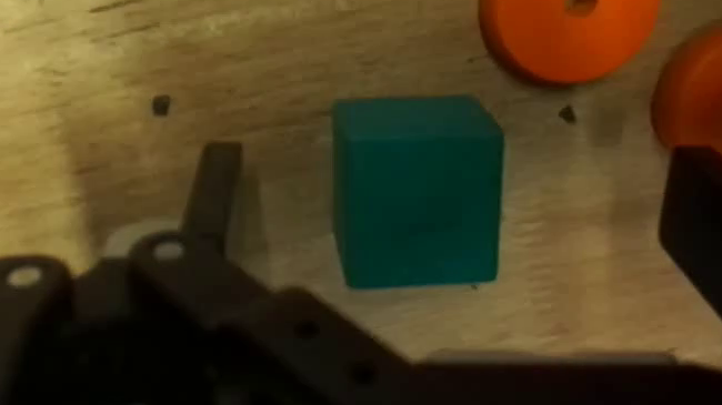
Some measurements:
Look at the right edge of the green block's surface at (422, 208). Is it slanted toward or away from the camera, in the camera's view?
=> away from the camera
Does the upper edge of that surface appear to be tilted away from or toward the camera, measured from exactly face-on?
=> toward the camera
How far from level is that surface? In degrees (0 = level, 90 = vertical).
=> 3 deg
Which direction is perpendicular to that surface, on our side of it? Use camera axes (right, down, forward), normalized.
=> [0.10, 0.41, -0.91]
